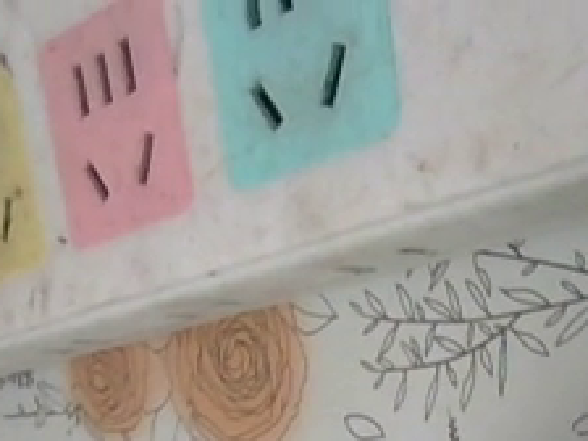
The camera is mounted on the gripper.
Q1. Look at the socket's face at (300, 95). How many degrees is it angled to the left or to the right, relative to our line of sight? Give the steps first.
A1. Normal (right, down, forward): [-0.70, -0.03, -0.71]
Result: 44° left

